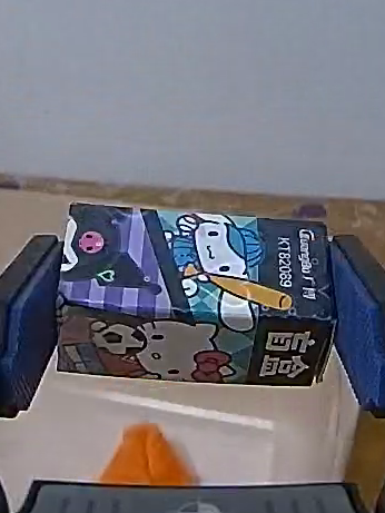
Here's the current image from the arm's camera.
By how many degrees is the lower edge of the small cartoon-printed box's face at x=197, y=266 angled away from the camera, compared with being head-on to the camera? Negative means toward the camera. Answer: -35
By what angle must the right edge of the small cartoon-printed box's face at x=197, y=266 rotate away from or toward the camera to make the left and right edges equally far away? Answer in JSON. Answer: {"turn": "toward", "degrees": 6}
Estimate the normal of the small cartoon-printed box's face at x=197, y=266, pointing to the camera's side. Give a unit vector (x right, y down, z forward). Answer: x=0.08, y=-0.58, z=-0.81
